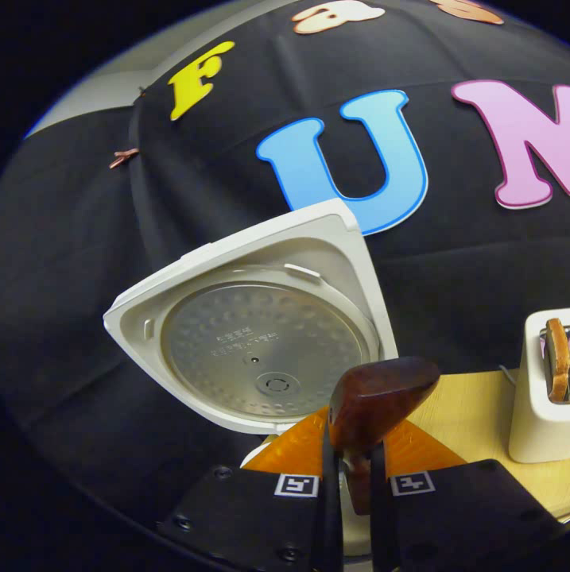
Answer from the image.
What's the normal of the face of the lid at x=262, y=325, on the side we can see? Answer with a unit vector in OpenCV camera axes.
(-0.06, 0.45, -0.89)
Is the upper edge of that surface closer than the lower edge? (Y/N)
Y
